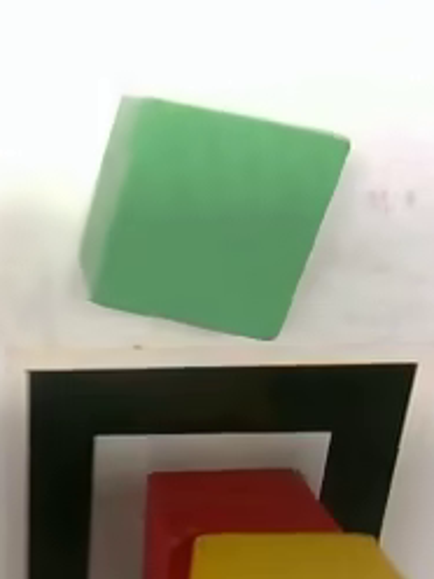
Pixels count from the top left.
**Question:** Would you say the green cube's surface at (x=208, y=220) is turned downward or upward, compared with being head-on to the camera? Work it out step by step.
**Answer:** Normal (right, down, forward): (0.21, 0.22, -0.95)
Result: downward

